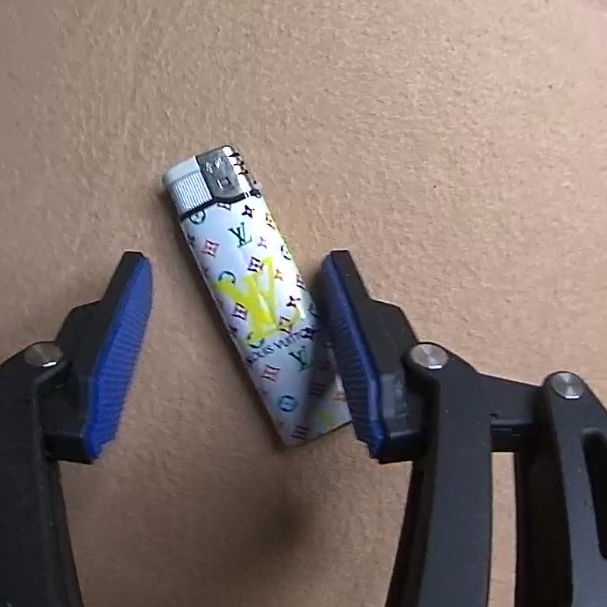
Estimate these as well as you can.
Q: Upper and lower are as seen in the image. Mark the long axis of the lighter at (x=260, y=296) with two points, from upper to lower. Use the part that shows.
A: (x=205, y=151) and (x=316, y=439)
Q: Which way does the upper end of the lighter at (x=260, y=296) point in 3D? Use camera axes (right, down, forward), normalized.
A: x=-0.37, y=-0.93, z=-0.02
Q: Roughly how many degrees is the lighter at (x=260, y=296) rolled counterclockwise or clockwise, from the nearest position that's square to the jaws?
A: 24° counterclockwise
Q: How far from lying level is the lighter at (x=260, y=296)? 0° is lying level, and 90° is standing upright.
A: 1°
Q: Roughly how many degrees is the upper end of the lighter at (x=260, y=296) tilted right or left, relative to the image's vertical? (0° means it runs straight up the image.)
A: 21° left
